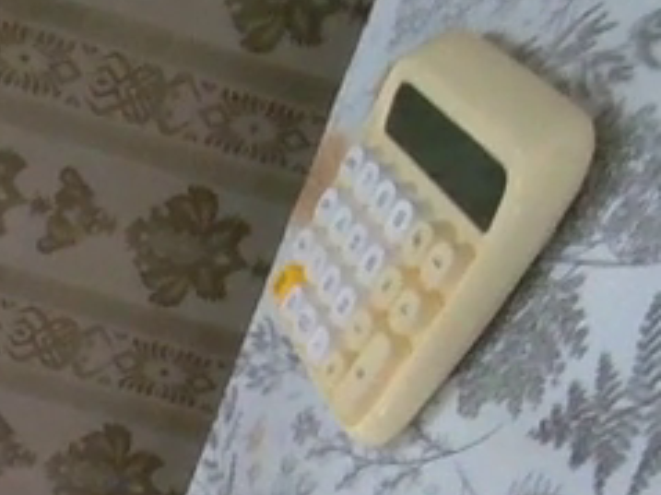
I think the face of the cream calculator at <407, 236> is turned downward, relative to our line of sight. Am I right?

no

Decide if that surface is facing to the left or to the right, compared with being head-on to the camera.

to the left

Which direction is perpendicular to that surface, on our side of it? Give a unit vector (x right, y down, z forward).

x=-0.81, y=-0.31, z=-0.49

